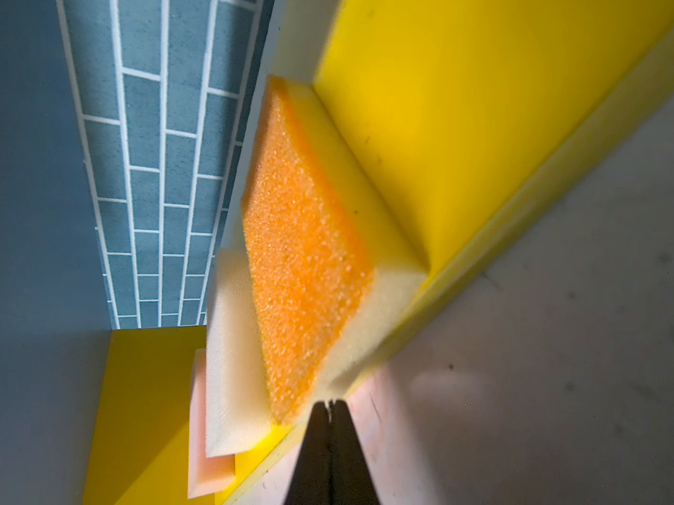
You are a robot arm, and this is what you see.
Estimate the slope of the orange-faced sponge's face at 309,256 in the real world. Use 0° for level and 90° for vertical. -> 4 deg
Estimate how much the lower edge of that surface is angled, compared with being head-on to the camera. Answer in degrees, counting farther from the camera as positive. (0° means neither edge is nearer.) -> -2
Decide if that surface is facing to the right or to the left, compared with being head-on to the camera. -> left
